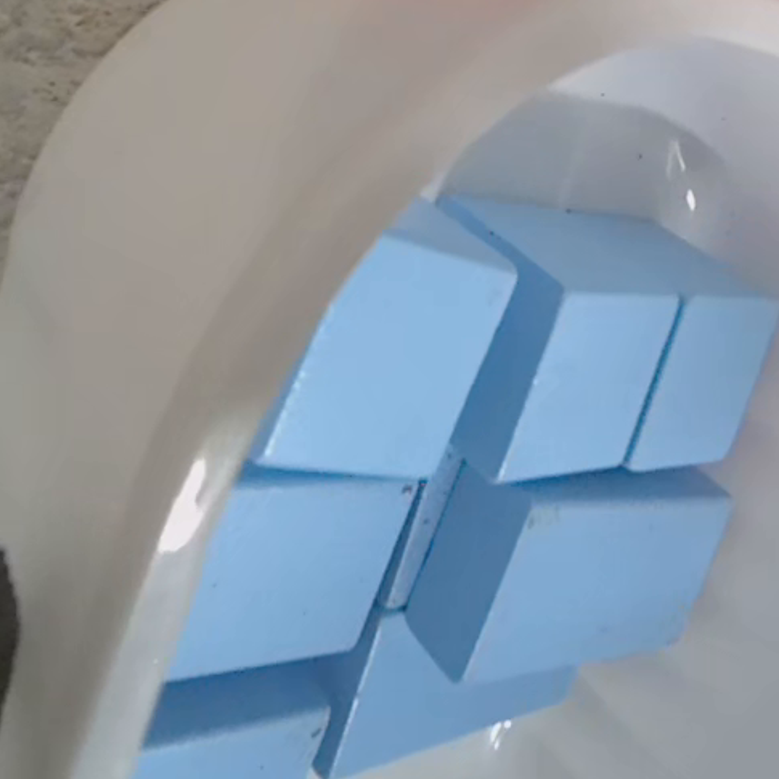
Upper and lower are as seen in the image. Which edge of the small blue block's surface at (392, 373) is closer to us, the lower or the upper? the upper edge
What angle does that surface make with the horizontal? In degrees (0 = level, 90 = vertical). 2°
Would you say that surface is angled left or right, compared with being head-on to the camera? right
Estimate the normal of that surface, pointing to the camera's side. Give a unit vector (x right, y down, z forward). [0.59, 0.54, -0.60]
